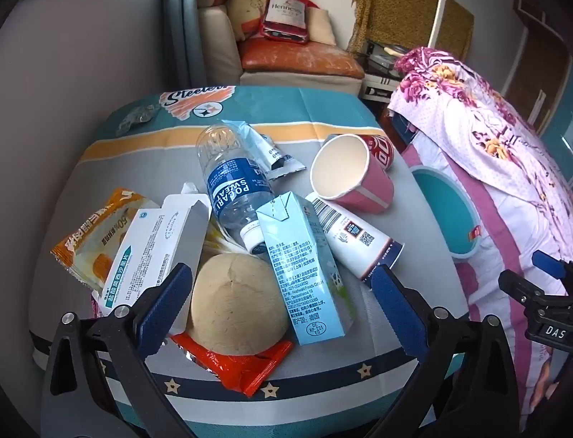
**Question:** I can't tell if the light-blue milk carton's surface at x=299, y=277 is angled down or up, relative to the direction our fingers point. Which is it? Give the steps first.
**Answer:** Normal (right, down, forward): x=-0.43, y=-0.19, z=-0.88
Fingers: x=-0.04, y=-0.32, z=0.95
Result: up

